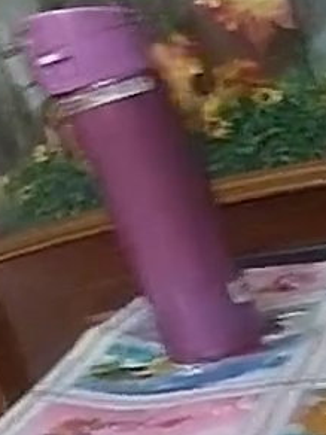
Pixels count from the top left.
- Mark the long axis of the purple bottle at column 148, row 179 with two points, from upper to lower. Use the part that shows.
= column 59, row 6 and column 224, row 360
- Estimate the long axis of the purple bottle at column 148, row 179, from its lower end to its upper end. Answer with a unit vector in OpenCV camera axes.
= [-0.36, -0.92, -0.14]
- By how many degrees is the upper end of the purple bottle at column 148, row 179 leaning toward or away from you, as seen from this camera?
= 6° toward
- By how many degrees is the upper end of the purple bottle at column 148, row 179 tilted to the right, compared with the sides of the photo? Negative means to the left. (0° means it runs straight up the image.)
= -25
